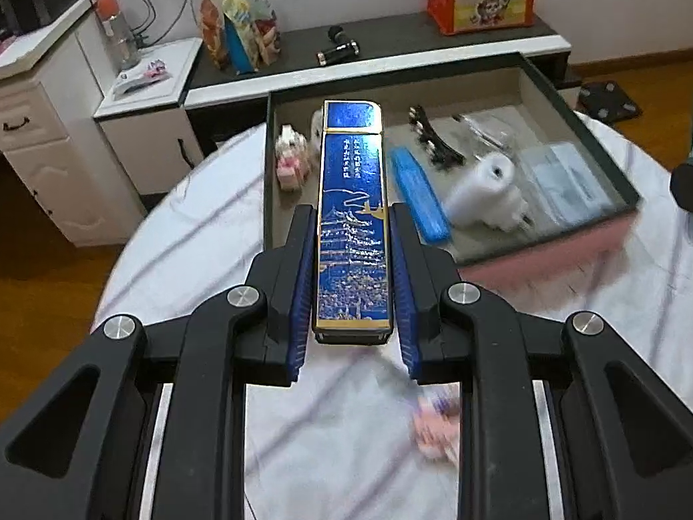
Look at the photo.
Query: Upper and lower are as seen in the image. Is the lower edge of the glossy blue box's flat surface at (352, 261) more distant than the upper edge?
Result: No.
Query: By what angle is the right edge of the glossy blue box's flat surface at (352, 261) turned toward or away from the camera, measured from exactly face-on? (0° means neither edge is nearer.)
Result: 1 degree toward.
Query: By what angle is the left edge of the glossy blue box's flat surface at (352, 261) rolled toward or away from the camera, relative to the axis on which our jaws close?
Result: 3 degrees away.
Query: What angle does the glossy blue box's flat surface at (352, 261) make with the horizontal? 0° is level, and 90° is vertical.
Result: 13 degrees.
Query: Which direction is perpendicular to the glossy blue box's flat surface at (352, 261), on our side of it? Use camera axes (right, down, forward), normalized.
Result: (-0.04, -0.35, -0.94)
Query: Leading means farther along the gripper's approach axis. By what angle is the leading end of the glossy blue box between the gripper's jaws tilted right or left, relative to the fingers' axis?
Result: 1 degree left.
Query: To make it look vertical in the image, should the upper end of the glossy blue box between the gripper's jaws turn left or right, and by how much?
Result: Turn it 2 degrees right.
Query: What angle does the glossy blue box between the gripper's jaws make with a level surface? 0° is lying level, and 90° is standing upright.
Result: 11 degrees.
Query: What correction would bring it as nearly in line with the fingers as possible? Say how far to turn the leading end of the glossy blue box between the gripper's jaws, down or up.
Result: Turn it 32 degrees down.
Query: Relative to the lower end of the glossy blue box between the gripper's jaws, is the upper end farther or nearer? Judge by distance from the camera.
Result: Farther.
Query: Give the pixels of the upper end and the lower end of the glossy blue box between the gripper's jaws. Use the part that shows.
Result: (350, 101) and (358, 344)
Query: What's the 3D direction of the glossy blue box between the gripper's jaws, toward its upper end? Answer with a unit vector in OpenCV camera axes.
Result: (-0.02, -0.93, 0.37)
